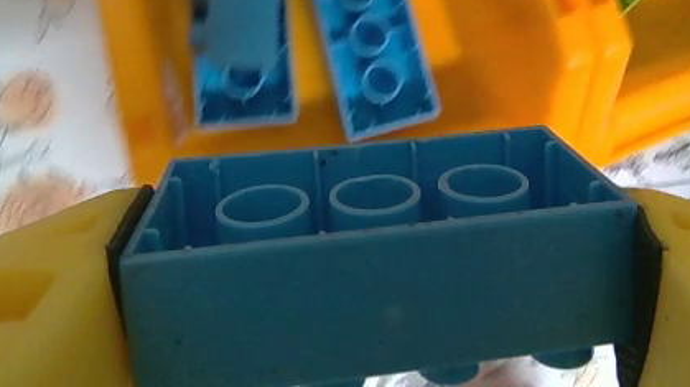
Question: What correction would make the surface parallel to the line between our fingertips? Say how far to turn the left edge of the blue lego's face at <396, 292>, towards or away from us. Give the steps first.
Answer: Normal (right, down, forward): (0.09, 0.37, -0.92)
Line between the fingertips: (1.00, -0.01, -0.06)
Result: turn it 8 deg away from us

